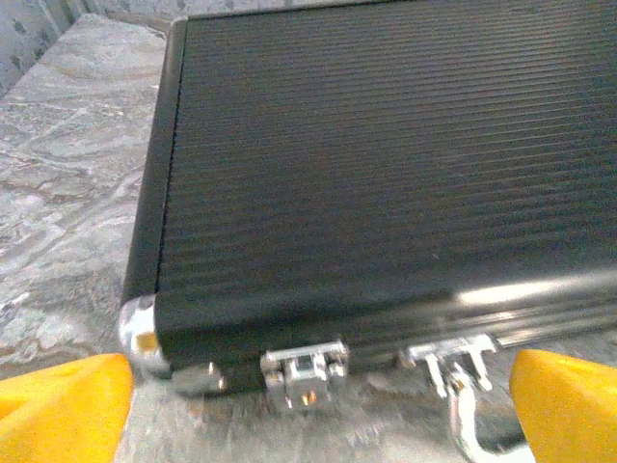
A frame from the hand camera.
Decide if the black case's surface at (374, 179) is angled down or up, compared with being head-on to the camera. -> Up
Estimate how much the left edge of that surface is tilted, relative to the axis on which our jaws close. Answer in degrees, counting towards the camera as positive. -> -1
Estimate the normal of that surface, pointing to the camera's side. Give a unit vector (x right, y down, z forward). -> x=-0.05, y=-0.61, z=-0.79
